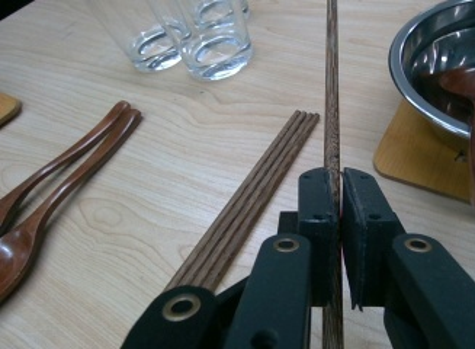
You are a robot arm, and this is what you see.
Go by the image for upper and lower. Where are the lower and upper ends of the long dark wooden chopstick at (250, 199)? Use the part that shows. (183, 299) and (311, 110)
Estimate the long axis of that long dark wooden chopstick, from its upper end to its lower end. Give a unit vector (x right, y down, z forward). [-0.55, 0.76, -0.34]
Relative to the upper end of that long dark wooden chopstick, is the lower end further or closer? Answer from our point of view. closer
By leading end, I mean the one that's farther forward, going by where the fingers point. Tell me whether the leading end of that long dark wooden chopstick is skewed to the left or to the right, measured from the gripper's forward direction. to the right
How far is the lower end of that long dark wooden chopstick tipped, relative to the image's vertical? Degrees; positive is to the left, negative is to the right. 34
